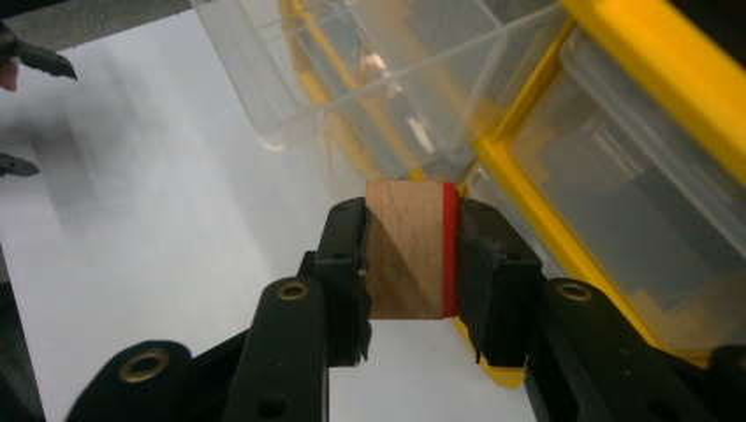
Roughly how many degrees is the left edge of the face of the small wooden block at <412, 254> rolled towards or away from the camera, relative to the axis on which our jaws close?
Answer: 6 degrees away from the camera.
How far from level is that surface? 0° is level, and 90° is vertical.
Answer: 21 degrees.
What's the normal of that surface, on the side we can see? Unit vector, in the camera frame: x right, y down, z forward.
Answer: (-0.10, -0.04, -0.99)
